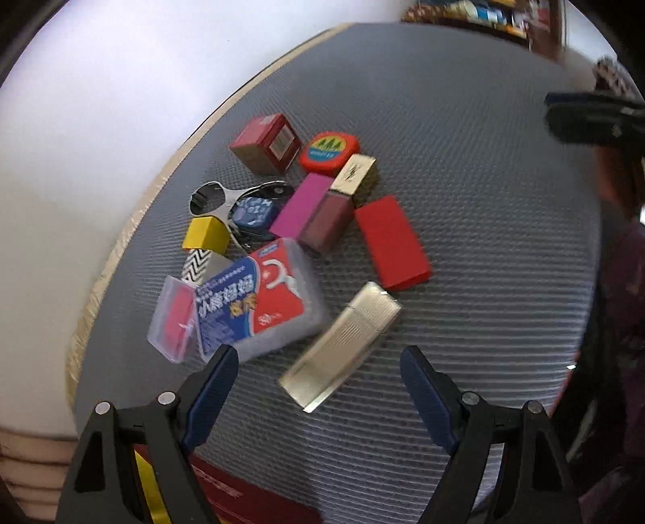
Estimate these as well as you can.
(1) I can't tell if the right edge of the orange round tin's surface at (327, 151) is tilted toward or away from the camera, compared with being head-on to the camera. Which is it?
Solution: Toward.
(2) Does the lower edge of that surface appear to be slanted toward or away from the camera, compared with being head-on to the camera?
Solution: Toward.
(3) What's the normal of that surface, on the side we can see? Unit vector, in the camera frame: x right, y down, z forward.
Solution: [-0.31, -0.36, -0.88]
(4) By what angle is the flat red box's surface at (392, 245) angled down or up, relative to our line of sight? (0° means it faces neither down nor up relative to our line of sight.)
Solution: 24° up.
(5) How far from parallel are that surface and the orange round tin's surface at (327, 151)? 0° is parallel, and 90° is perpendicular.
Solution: 2°.
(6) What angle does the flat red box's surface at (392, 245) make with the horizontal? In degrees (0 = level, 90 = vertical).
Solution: 1°.
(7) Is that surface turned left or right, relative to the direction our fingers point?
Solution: Left.
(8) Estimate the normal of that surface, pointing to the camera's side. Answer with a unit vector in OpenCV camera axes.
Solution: [-0.34, -0.34, -0.88]
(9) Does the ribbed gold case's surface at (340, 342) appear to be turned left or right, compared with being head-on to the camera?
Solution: Left.
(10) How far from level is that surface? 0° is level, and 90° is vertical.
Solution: 3°.
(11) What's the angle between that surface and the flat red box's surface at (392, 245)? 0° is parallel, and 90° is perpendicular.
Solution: 3°.
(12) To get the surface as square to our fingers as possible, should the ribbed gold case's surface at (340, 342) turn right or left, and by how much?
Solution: Turn it 21° right.
